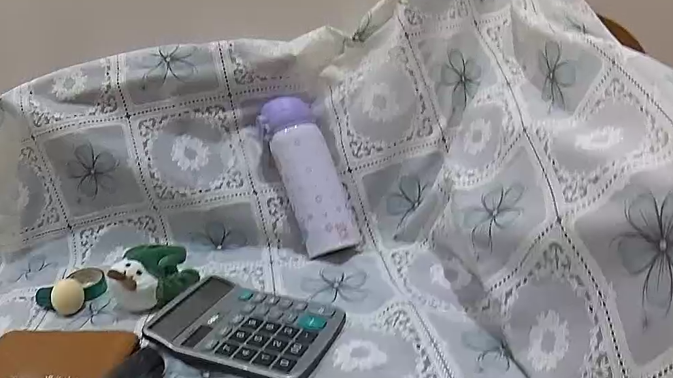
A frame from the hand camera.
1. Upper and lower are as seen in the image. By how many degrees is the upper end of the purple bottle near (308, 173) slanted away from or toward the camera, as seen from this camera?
14° away
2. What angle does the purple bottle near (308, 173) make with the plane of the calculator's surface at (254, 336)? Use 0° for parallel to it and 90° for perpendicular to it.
56°
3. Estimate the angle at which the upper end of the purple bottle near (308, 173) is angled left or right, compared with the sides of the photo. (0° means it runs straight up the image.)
20° left
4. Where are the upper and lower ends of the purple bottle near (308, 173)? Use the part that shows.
(278, 97) and (335, 251)
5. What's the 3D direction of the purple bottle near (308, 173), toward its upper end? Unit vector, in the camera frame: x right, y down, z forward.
x=-0.30, y=-0.93, z=0.20
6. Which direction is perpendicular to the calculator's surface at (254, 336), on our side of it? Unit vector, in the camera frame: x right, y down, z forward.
x=0.01, y=-0.96, z=-0.29
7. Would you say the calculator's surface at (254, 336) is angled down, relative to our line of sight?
no
